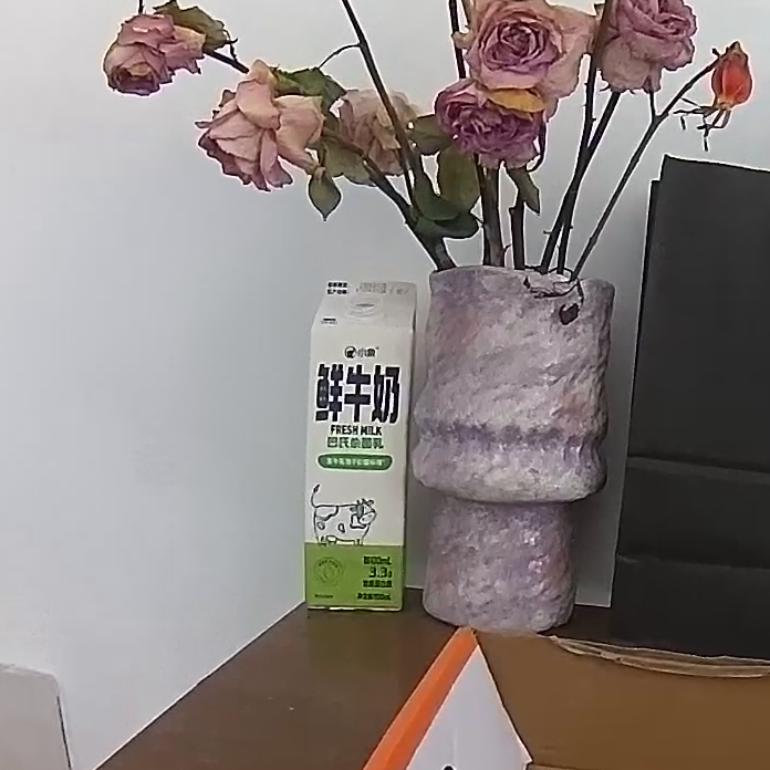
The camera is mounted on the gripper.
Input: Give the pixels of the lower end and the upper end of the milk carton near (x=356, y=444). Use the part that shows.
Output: (x=352, y=609) and (x=368, y=280)
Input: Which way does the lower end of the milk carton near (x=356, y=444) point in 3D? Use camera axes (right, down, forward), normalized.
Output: x=-0.05, y=1.00, z=0.03
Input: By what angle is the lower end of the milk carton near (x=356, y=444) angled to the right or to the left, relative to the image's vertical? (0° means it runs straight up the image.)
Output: 3 deg left.
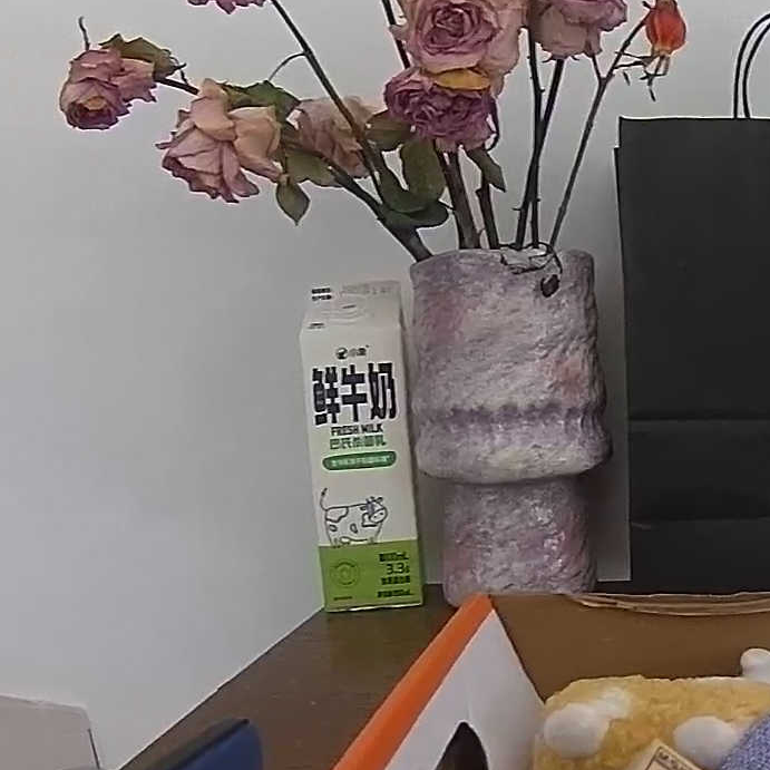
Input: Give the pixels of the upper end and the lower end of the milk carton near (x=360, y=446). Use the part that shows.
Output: (x=349, y=284) and (x=376, y=608)
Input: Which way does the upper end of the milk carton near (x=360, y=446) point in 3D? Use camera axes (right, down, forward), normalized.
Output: x=-0.08, y=-1.00, z=0.01
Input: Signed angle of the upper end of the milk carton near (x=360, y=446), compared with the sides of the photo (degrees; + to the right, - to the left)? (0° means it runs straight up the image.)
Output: -5
